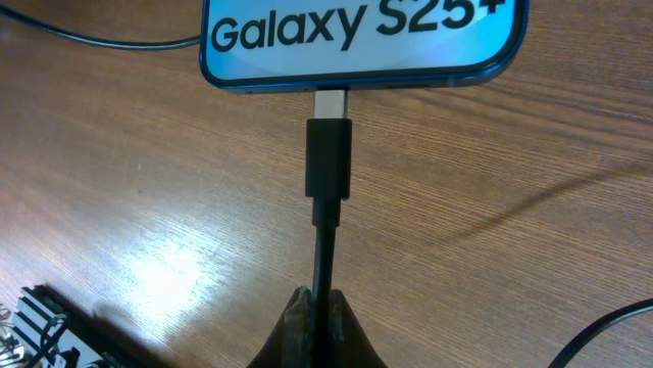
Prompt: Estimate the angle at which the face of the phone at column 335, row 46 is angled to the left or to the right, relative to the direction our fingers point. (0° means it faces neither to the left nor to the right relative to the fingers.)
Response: 23 deg to the left

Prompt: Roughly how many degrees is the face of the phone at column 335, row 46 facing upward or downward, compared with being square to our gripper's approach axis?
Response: 23 deg upward

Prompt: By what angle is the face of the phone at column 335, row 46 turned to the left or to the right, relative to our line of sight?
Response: 21 deg to the left

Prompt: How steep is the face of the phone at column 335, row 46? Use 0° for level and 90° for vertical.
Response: 8 deg

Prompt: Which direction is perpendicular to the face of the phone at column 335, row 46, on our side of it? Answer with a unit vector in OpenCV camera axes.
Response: x=-0.36, y=0.03, z=-0.93

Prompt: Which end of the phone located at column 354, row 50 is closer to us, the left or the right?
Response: the right end

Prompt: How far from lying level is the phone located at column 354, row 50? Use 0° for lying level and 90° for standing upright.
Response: 3 deg

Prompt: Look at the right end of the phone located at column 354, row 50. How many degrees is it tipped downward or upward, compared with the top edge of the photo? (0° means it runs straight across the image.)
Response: 1 deg upward

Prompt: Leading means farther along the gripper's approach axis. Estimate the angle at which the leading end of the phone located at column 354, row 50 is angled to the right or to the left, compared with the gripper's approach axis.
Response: 68 deg to the left

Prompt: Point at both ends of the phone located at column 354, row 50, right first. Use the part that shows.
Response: column 522, row 49 and column 198, row 53

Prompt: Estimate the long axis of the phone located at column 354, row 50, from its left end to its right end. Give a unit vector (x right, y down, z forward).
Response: x=0.93, y=0.13, z=-0.35

